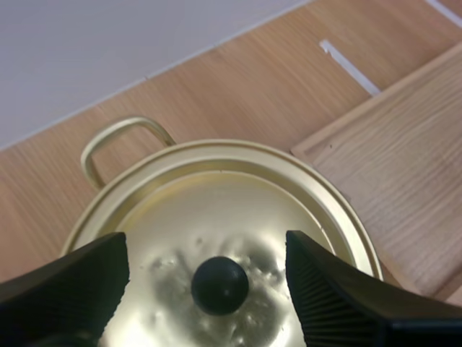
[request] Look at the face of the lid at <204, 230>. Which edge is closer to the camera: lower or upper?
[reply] lower
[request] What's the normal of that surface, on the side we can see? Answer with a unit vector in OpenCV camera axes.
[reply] (0.02, -0.45, -0.89)
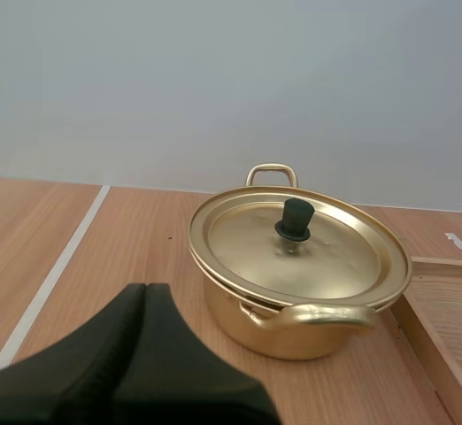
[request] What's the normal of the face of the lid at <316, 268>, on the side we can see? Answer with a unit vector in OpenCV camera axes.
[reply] (0.10, -0.87, -0.48)
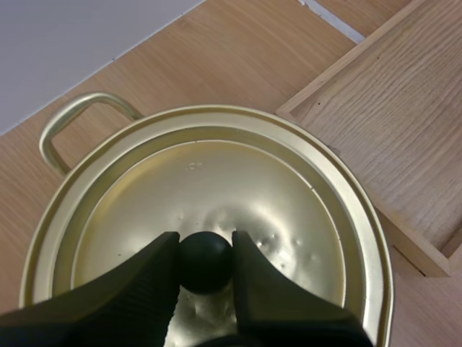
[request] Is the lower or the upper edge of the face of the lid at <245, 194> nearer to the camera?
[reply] lower
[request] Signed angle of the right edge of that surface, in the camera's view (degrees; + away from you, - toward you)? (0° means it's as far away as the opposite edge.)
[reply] -1
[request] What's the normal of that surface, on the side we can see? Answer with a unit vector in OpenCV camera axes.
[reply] (-0.07, -0.33, -0.94)
